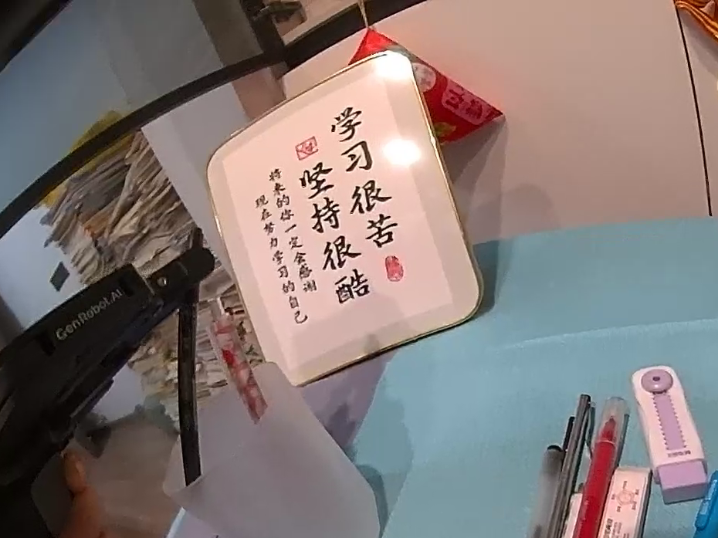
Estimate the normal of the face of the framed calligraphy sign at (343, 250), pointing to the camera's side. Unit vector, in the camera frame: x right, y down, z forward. [-0.38, 0.01, -0.92]
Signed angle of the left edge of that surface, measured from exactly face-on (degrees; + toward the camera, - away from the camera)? -25
